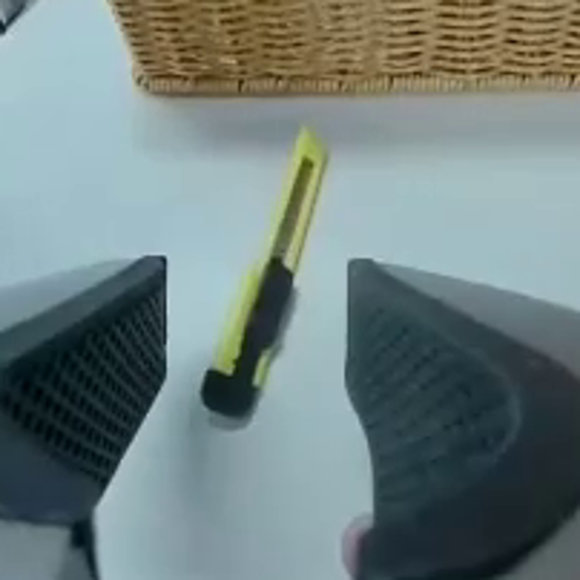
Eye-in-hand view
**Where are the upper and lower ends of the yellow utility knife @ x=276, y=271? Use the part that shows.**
x=318, y=133 and x=227, y=418

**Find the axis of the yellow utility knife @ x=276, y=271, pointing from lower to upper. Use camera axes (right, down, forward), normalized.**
(0.27, -0.91, 0.32)

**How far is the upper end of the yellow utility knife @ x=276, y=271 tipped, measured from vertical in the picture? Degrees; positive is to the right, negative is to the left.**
18

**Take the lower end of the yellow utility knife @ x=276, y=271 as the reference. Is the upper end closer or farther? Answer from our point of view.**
Farther

